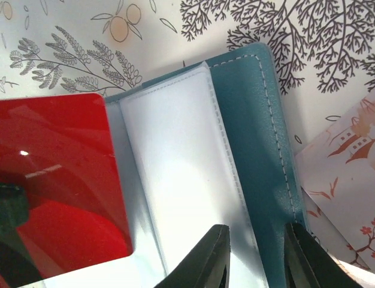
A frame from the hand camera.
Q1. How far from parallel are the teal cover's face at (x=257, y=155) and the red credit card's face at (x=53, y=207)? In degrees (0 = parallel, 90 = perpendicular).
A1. 53°

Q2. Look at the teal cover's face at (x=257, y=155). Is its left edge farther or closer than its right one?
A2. farther

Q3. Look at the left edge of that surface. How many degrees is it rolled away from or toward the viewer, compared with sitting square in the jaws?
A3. away by 18°

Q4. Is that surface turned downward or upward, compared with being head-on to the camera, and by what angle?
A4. down by 14°

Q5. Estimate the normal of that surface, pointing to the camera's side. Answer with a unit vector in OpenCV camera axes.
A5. (-0.57, 0.19, -0.80)

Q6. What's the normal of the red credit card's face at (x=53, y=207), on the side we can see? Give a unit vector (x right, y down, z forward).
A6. (0.29, 0.40, -0.87)

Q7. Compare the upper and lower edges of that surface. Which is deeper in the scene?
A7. lower

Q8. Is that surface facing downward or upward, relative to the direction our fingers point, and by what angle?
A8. down by 4°

